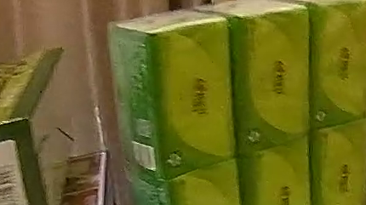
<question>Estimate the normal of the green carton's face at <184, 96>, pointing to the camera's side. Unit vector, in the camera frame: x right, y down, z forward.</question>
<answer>[0.39, 0.19, -0.90]</answer>
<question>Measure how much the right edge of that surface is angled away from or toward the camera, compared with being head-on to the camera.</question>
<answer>23 degrees away</answer>
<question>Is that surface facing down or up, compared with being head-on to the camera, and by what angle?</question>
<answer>11 degrees down</answer>
